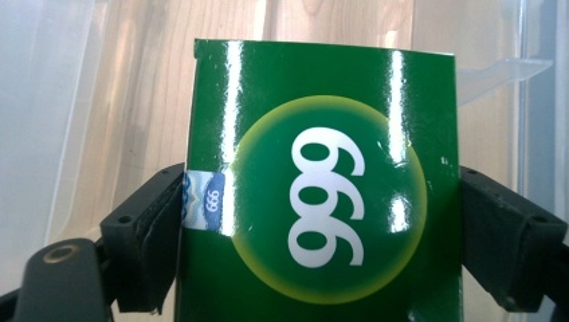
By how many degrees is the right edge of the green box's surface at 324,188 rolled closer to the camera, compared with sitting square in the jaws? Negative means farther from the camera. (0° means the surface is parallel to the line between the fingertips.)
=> 0
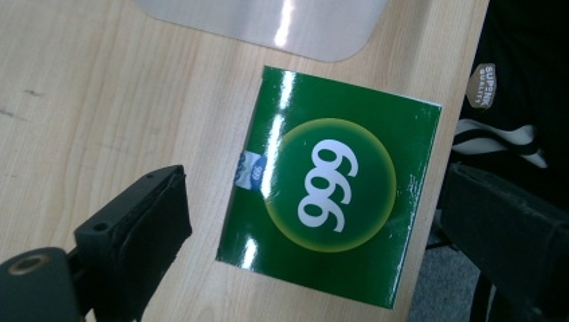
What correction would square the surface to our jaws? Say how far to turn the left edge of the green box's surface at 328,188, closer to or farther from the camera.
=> Turn it closer to the camera by 4 degrees.
